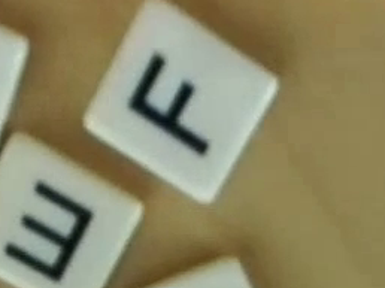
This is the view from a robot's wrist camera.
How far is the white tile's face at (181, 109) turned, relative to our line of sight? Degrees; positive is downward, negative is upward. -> 5
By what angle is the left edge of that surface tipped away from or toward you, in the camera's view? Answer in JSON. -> {"direction": "away", "degrees": 4}
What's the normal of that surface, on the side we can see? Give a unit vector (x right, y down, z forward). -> x=-0.05, y=0.11, z=-0.99
